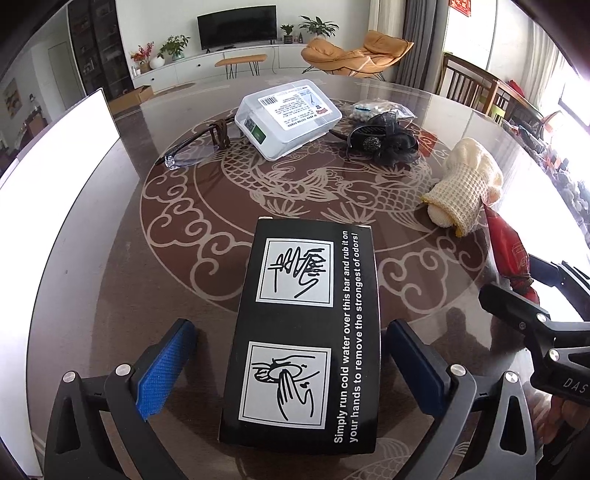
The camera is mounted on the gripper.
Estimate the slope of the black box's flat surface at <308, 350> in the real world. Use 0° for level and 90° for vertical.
3°
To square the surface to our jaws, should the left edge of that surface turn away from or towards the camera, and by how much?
turn it towards the camera by 3°
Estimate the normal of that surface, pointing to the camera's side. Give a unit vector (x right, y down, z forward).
[-0.01, -0.55, -0.83]
